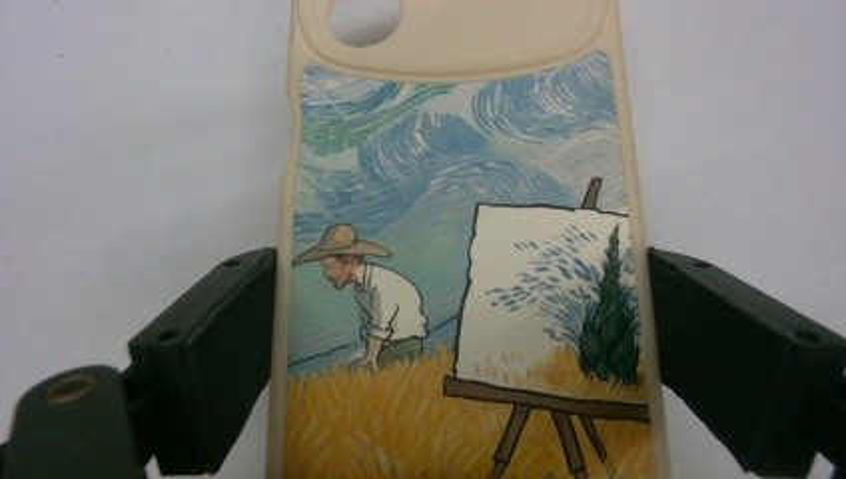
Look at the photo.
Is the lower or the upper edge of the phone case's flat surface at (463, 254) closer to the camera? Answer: lower
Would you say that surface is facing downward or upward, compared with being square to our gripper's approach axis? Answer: up
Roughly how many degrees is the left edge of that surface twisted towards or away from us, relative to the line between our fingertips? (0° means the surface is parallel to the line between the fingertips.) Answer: 1 degree away
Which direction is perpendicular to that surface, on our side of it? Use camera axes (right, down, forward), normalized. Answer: [-0.02, -0.21, -0.98]
